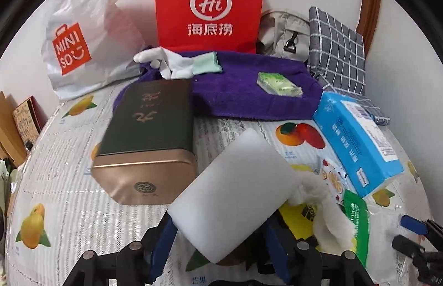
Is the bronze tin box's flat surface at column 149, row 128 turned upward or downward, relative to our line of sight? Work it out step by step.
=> Normal (right, down, forward): x=0.08, y=-0.68, z=-0.73
Result: upward
